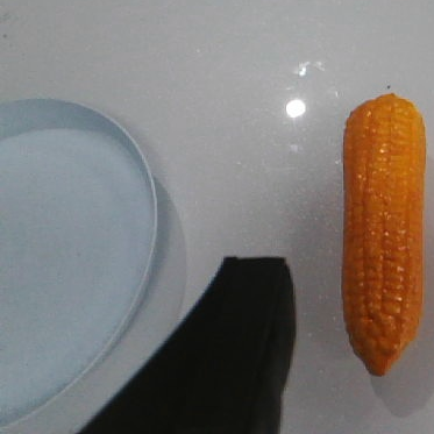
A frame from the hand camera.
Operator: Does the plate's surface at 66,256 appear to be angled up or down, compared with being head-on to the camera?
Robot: up
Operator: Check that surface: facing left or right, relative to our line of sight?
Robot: left
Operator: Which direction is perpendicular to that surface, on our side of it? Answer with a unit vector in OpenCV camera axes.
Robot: (-0.32, -0.31, -0.89)
